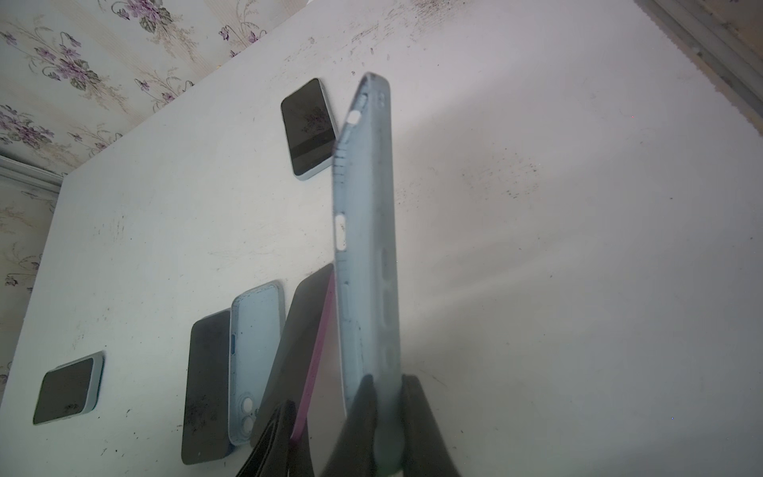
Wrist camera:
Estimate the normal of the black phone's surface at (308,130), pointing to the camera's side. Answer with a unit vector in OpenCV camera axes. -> (-0.39, -0.29, -0.87)
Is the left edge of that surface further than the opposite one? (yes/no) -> Yes.
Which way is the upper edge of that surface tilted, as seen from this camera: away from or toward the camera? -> Away.
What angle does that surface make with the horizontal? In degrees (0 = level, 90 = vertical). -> 1°.
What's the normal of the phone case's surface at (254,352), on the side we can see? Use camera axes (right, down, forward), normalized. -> (-0.37, -0.28, -0.89)
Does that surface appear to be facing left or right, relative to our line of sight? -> Left.
